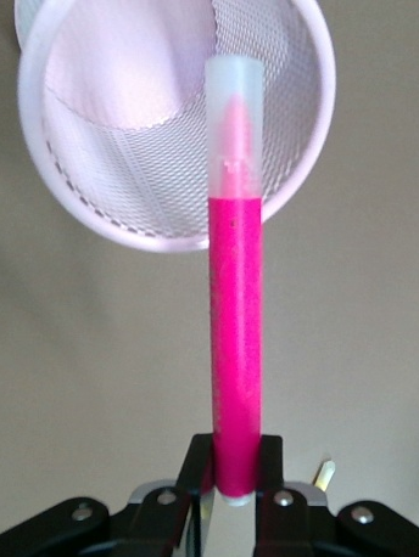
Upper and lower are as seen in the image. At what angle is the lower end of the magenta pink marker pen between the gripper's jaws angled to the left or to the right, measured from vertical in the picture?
0 degrees.
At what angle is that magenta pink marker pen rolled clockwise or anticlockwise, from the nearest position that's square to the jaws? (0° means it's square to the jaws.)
Clockwise by 1 degree.
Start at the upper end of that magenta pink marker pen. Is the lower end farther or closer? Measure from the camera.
Farther.
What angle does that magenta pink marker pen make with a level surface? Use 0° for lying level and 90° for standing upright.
29 degrees.
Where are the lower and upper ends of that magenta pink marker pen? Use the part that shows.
(236, 505) and (234, 56)
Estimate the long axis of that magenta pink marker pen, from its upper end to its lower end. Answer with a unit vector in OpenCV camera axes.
x=0.01, y=0.99, z=0.16
